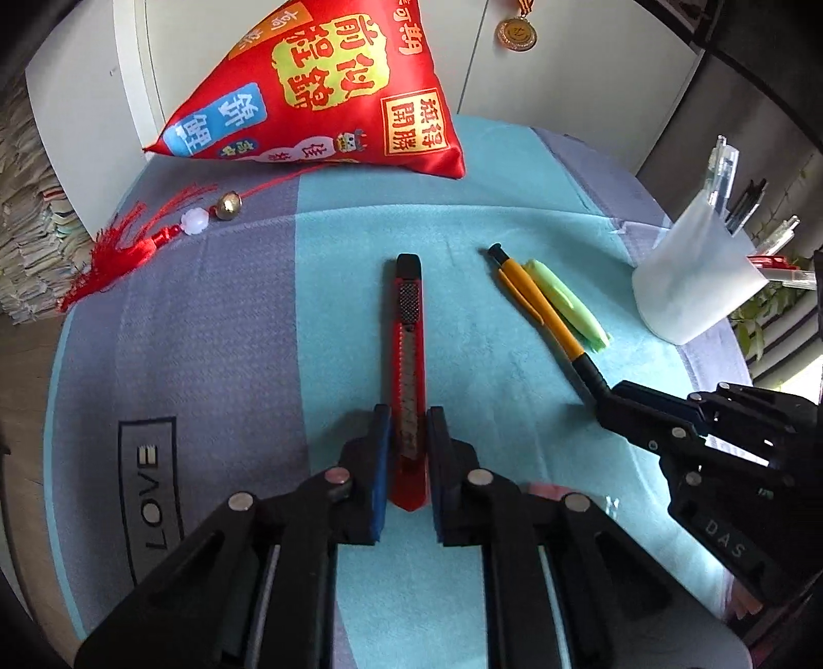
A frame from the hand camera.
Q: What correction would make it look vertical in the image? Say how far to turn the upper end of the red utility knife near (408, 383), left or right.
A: 0°
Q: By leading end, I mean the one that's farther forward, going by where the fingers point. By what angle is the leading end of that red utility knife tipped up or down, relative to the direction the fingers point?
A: 45° up
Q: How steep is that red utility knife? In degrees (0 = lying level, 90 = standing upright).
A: 2°
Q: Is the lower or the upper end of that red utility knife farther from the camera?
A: upper
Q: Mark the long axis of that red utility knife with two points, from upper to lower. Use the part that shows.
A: (408, 253) and (409, 511)
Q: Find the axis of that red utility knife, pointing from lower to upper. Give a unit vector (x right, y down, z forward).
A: [-0.01, -0.87, 0.49]
